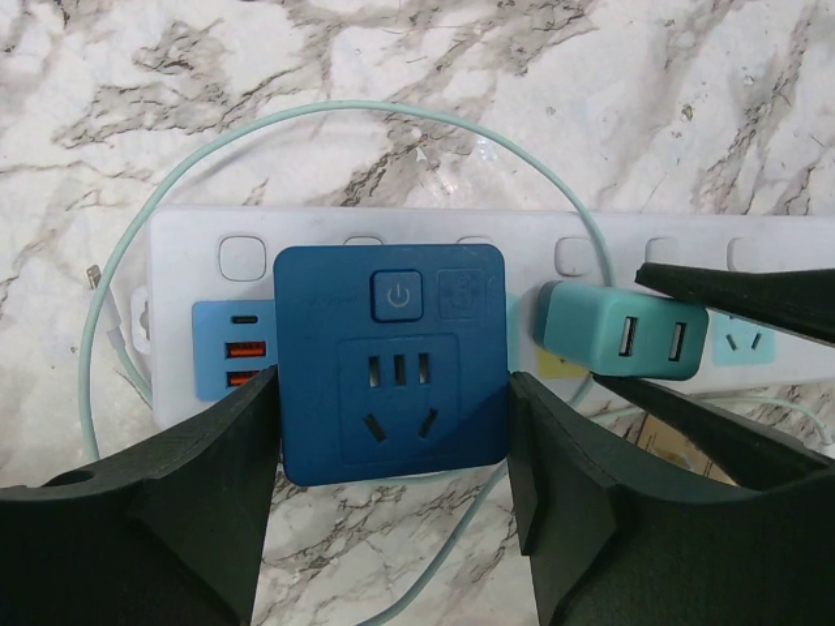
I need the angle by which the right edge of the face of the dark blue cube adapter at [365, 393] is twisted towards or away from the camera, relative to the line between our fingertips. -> 13° away
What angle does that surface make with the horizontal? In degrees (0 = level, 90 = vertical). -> 1°
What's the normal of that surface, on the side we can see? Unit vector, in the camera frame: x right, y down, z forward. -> [0.21, 0.02, -0.98]
